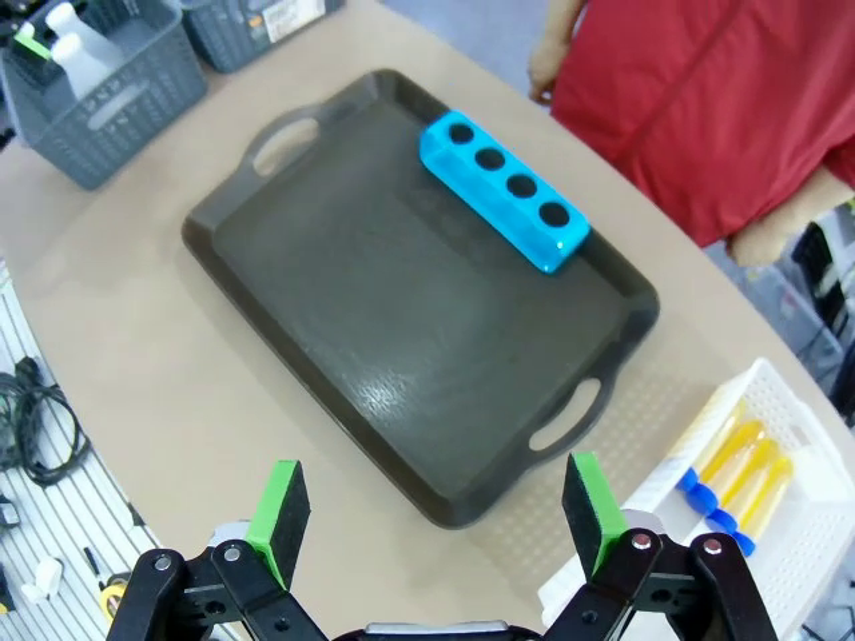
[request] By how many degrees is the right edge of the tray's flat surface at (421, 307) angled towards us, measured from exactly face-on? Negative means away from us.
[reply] 1
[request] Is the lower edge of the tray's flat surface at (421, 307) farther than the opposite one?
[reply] no
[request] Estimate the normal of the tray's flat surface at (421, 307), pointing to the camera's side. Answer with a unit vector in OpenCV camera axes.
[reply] [0.00, -0.27, -0.96]
